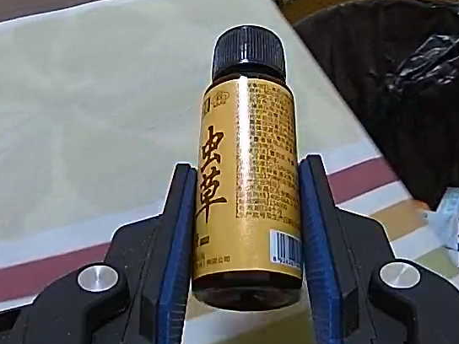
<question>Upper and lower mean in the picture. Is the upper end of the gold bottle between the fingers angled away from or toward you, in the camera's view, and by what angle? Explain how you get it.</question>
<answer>Ends: upper (x=249, y=25); lower (x=245, y=311)
Axis, lower to upper (right, down, forward): x=0.03, y=-0.88, z=0.47
Result: 31 deg away from me</answer>
